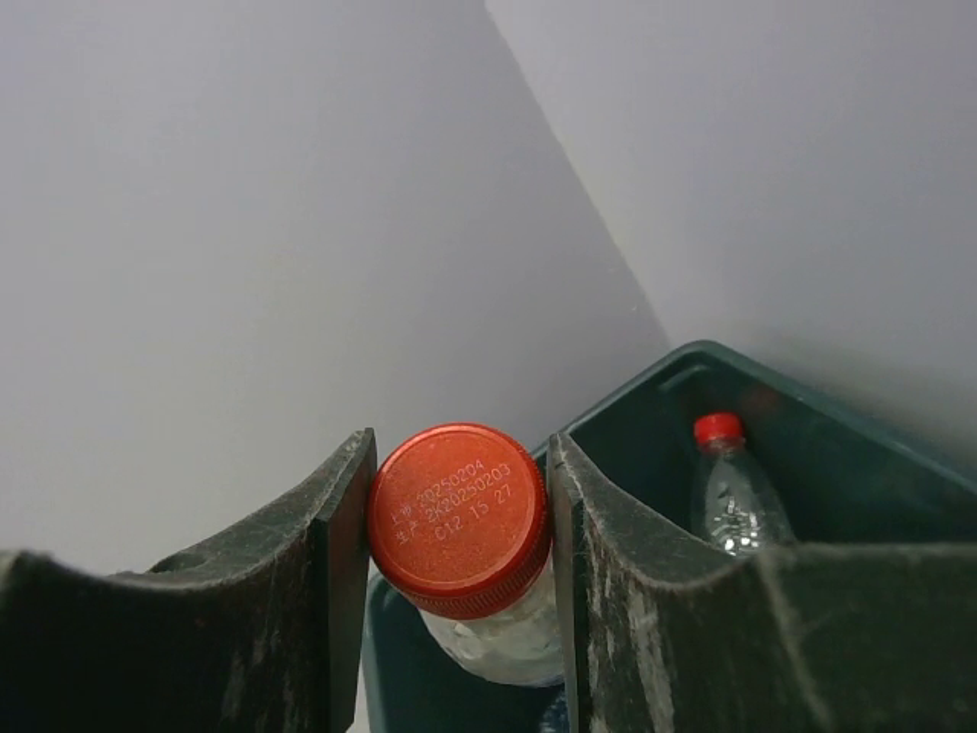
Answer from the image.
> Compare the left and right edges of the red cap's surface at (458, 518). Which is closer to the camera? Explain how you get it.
Normal (right, down, forward): [-0.17, -0.53, -0.83]
Result: Right.
